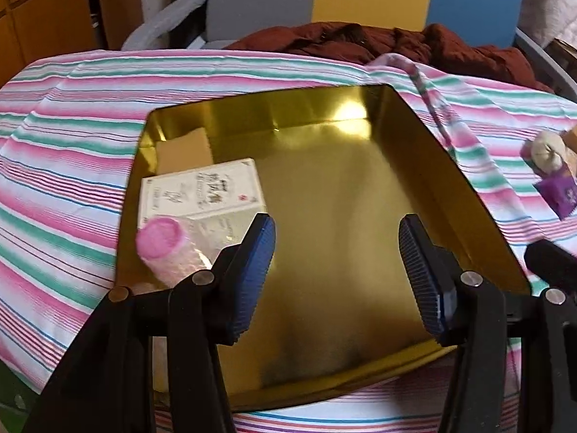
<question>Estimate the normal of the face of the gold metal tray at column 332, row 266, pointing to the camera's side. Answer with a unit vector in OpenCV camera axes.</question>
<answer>[-0.02, -0.55, -0.83]</answer>
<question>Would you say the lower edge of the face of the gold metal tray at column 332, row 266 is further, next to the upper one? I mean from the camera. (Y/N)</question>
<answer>N</answer>
